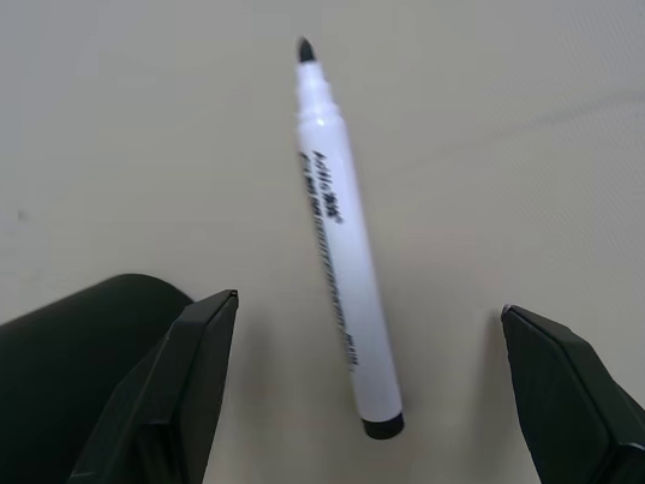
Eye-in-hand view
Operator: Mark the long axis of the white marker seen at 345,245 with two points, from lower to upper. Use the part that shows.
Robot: 386,439 and 300,39
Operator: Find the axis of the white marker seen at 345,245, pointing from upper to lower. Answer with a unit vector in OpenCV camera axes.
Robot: [0.22, 0.95, 0.21]
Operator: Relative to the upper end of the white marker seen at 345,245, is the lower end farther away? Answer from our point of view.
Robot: Yes
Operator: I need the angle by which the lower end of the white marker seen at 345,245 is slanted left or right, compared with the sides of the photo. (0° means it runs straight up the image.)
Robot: Right by 12 deg
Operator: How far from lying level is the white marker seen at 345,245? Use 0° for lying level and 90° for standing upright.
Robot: 0 deg
